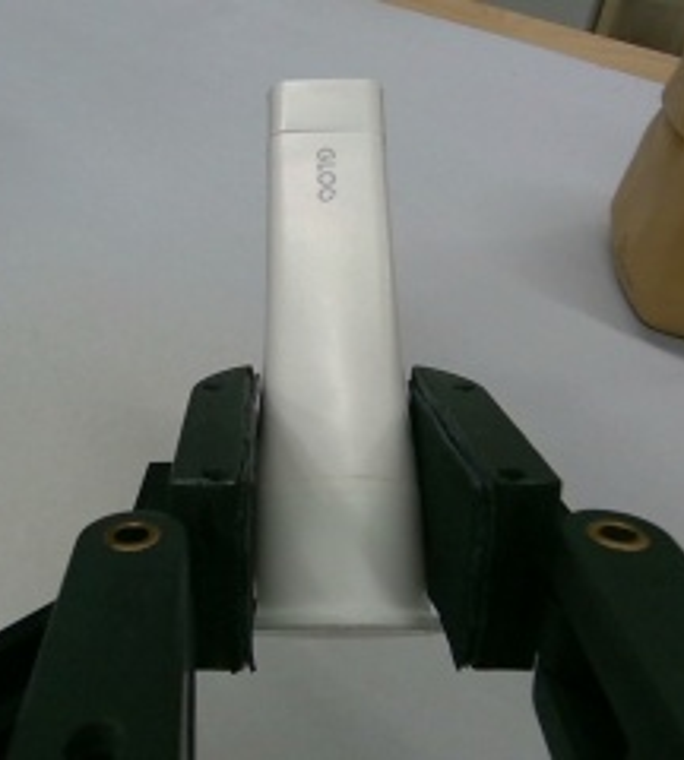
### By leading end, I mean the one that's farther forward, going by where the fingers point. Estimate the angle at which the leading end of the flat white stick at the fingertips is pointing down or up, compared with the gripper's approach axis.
up by 50 deg

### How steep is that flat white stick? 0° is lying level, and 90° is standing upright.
21 deg

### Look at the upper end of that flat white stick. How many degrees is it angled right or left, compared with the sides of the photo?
left by 1 deg

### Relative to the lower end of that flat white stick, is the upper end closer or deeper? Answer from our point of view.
deeper

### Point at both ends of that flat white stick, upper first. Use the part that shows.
[325, 78] and [338, 628]

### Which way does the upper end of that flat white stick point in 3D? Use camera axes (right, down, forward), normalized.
x=-0.03, y=-0.93, z=0.37

